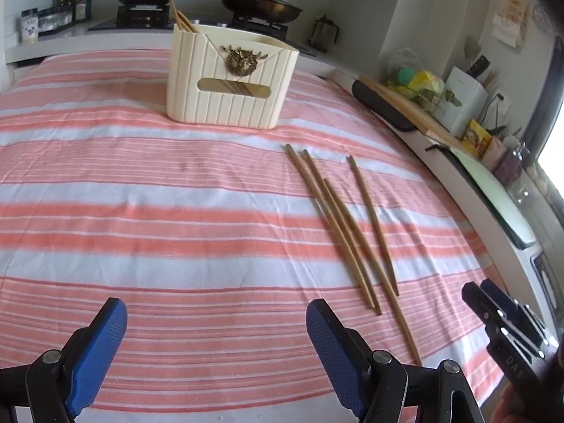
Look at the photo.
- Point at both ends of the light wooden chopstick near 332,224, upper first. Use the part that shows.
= 286,144 and 371,308
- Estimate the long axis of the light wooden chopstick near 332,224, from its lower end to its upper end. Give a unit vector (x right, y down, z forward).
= (-0.32, -0.73, 0.61)
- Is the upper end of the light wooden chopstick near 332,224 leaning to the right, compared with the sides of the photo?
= nope
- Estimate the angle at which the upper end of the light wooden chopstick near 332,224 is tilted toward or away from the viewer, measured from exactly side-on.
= 34° away from the viewer
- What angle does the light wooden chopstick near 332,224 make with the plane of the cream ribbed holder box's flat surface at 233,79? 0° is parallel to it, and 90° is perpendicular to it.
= 89°
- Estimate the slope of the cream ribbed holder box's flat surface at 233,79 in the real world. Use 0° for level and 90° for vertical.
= 90°
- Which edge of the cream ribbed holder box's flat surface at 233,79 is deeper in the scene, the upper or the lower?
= the lower edge
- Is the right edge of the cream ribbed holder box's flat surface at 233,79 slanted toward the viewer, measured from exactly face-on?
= nope
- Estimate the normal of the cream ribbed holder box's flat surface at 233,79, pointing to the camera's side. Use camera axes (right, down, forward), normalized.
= (0.30, 0.72, -0.62)
